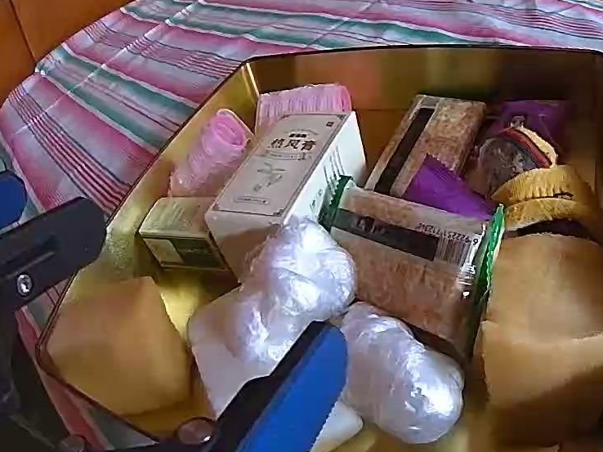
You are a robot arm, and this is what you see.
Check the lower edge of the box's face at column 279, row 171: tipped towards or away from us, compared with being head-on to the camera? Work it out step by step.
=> Normal (right, down, forward): [-0.29, -0.72, -0.63]
Result: Towards
